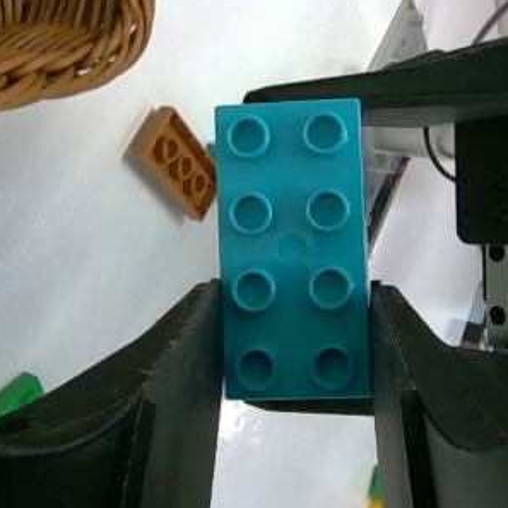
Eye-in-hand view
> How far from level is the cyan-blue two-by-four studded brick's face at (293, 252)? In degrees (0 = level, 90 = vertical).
63°
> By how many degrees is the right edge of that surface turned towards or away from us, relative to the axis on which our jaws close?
Towards us by 1°
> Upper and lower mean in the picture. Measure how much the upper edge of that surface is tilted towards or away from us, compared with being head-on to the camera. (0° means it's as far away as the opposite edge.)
Towards us by 2°
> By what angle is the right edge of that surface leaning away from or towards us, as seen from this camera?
Towards us by 4°
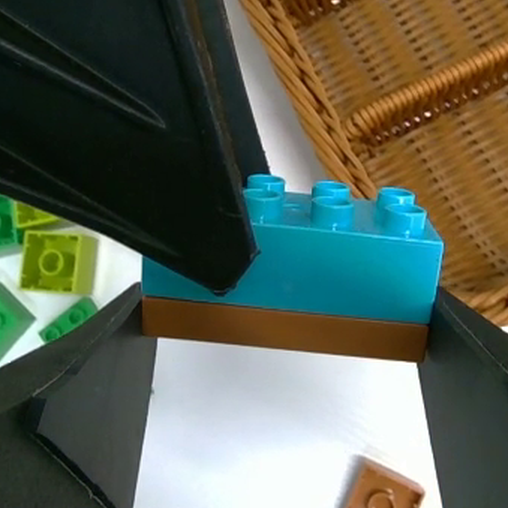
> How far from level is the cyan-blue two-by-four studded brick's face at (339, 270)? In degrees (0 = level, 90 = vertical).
26°
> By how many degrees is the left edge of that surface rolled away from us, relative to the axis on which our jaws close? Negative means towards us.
1
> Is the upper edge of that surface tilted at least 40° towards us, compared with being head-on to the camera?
No
